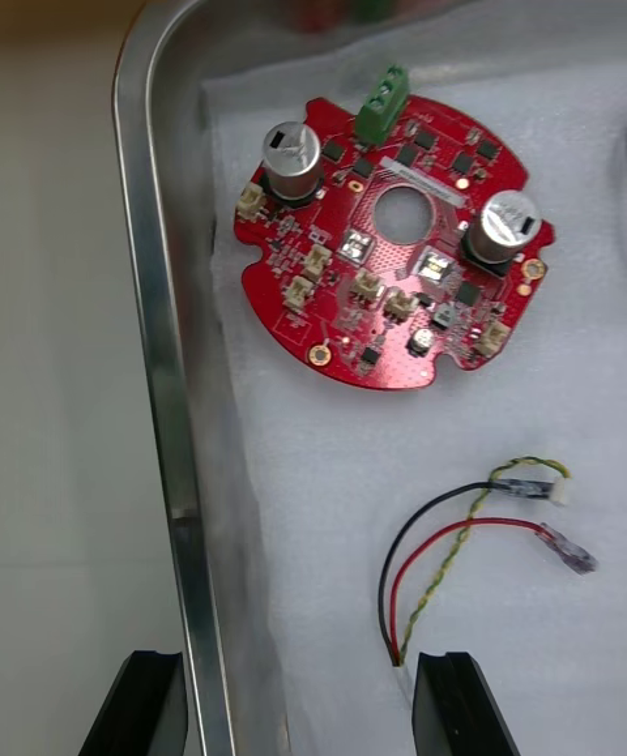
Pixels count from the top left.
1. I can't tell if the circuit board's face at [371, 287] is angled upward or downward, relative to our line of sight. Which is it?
Up
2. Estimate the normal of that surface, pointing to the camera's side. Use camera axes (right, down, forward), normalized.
[0.01, -0.10, -1.00]
